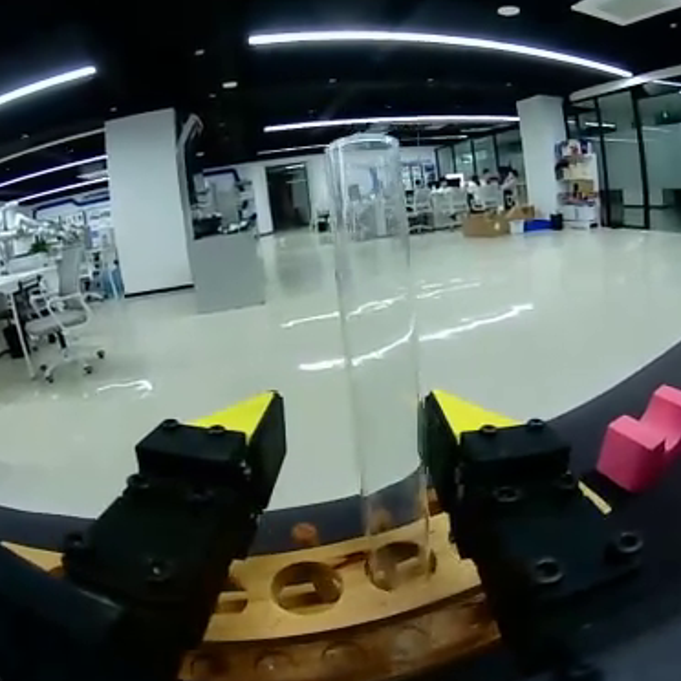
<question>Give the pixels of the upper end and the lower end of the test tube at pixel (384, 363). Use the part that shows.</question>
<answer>(362, 134) and (402, 587)</answer>
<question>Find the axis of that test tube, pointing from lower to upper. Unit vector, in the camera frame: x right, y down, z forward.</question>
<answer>(-0.10, -0.97, -0.21)</answer>
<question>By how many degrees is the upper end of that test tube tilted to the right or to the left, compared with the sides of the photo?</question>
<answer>Left by 5 degrees</answer>
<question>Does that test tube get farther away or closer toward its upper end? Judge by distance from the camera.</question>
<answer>Closer</answer>
